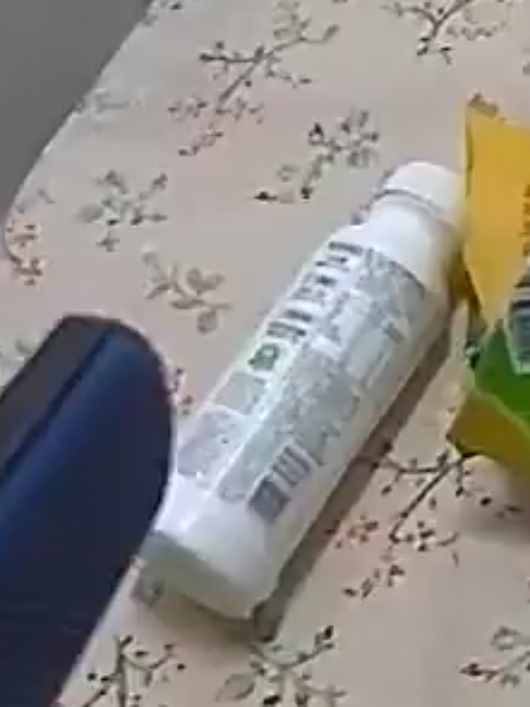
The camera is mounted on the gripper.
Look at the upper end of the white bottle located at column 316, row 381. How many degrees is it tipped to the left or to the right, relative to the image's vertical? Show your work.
Ends: upper column 453, row 170; lower column 182, row 592
Result: 33 degrees to the right
